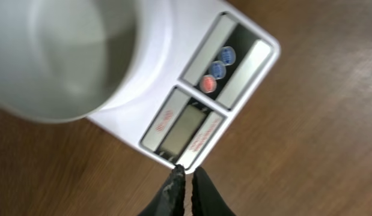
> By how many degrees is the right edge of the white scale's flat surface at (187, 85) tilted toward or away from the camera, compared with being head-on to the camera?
1 degree toward the camera
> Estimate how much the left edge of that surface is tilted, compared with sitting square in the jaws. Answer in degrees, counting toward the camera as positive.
1
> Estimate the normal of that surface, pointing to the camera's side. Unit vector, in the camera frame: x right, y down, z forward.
(-0.02, 0.24, -0.97)
